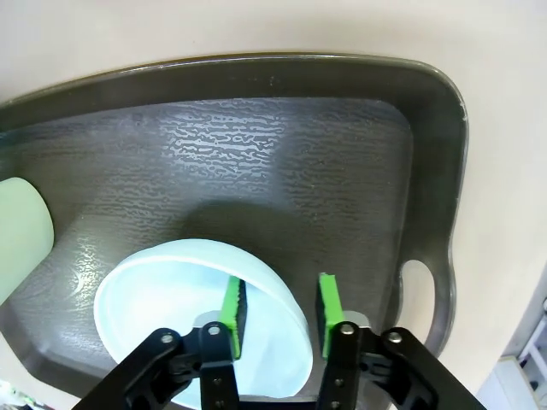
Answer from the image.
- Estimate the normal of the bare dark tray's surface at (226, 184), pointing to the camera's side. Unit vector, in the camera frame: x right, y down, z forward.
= x=-0.08, y=0.38, z=-0.92
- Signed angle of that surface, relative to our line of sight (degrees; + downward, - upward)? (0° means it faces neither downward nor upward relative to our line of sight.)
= 19
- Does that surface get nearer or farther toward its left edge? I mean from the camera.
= farther
